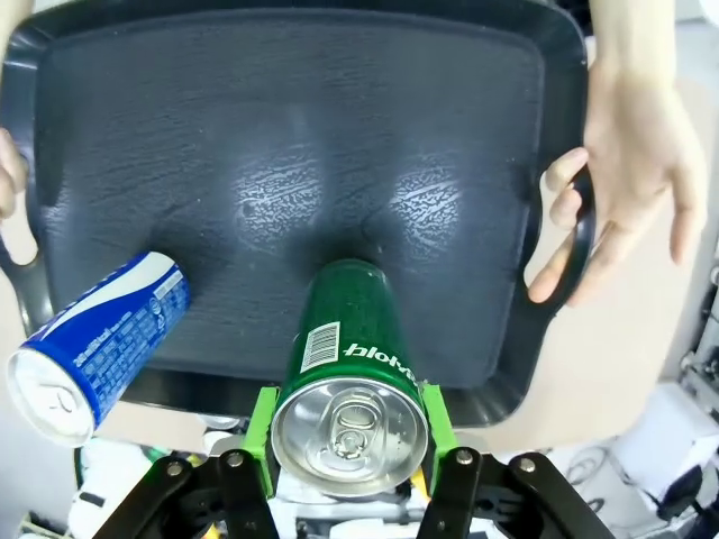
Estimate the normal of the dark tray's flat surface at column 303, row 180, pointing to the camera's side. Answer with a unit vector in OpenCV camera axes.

[0.04, 0.32, -0.95]

